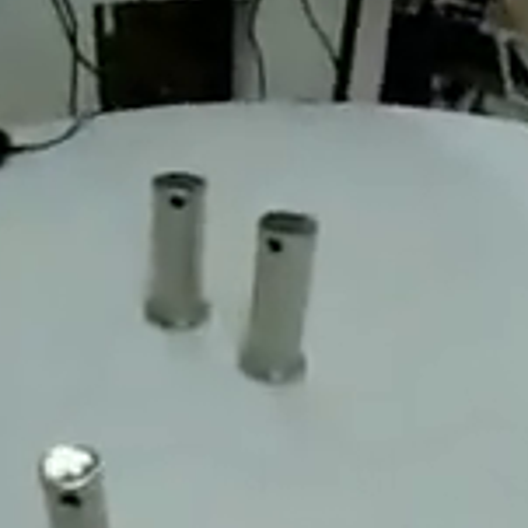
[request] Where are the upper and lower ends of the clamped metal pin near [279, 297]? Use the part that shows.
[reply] [289, 212] and [268, 383]
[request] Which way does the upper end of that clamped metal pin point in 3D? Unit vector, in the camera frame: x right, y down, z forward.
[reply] x=0.09, y=-0.86, z=-0.50
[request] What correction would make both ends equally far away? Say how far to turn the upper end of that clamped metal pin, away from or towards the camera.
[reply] turn it 33° away from the camera
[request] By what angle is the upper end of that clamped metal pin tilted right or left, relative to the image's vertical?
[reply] 7° right
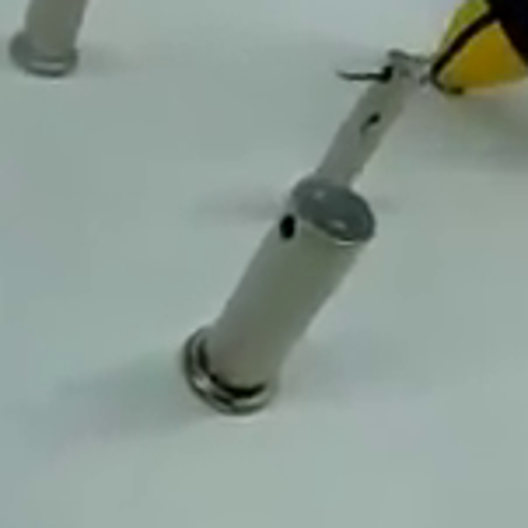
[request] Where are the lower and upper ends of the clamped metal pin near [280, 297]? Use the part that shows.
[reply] [206, 402] and [352, 191]
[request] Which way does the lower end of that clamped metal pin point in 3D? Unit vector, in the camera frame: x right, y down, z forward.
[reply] x=-0.40, y=0.63, z=0.66
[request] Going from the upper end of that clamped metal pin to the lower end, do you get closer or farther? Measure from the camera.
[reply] farther
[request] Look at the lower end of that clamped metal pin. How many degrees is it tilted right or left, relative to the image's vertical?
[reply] 35° left
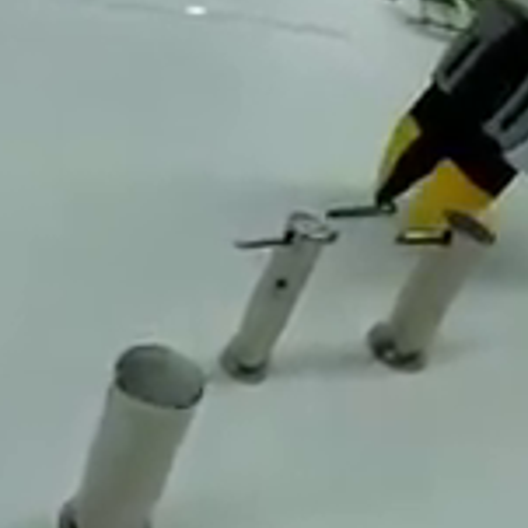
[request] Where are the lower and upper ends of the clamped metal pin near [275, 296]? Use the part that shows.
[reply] [236, 377] and [314, 215]
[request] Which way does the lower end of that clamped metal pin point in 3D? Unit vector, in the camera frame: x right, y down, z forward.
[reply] x=-0.34, y=0.76, z=0.55
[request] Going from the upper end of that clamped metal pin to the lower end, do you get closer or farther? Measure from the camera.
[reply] farther
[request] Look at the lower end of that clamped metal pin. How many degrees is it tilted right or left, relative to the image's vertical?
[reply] 26° left
